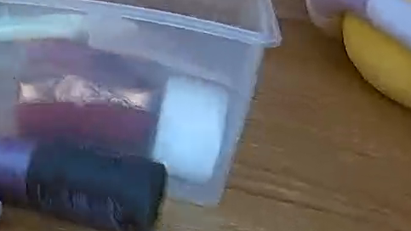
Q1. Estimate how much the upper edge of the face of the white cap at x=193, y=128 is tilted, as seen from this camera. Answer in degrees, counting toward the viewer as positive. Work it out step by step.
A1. Normal (right, down, forward): (-0.06, 0.52, -0.85)
Result: 33

